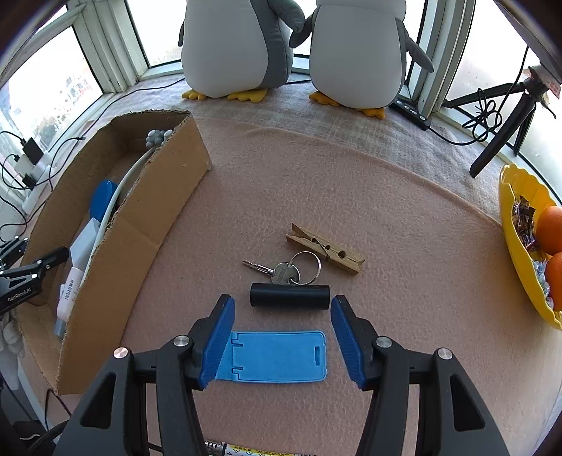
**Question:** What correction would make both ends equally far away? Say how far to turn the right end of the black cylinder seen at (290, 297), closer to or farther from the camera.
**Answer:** Turn it 1° farther from the camera

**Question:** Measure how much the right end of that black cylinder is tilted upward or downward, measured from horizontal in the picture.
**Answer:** 2° downward

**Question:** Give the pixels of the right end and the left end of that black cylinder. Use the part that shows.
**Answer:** (330, 297) and (250, 295)

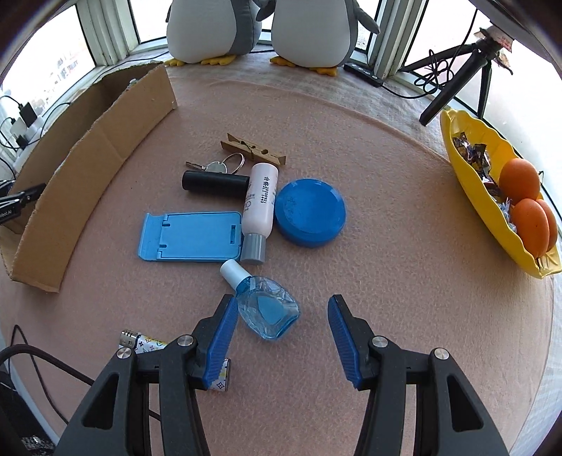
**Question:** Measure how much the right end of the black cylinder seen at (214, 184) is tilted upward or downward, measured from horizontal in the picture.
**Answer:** 9° downward

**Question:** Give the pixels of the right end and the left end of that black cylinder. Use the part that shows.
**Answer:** (247, 190) and (181, 179)

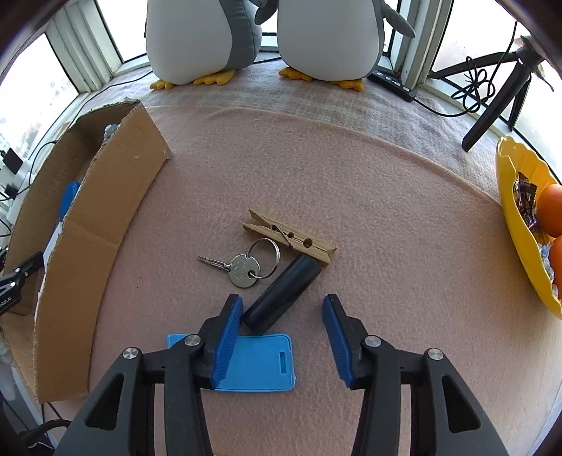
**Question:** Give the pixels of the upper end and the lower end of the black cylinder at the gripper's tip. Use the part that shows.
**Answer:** (313, 257) and (249, 331)

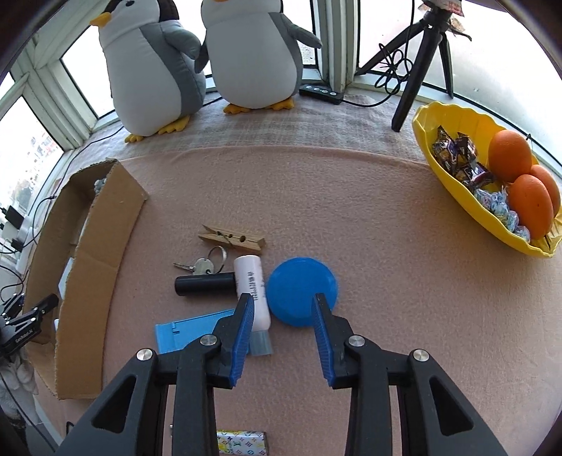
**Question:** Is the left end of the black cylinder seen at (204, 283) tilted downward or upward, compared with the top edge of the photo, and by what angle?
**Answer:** 6° downward

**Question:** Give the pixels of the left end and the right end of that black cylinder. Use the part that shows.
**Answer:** (174, 286) and (235, 279)

